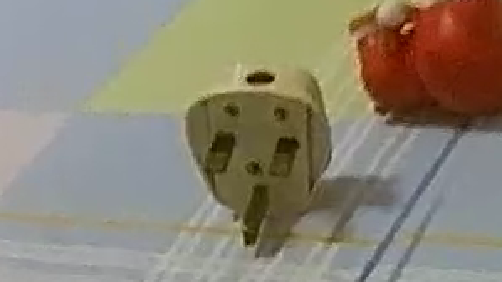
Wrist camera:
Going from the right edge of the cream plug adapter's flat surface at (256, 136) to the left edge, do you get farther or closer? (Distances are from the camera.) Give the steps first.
Normal (right, down, forward): x=-0.21, y=0.49, z=-0.85
Result: Farther
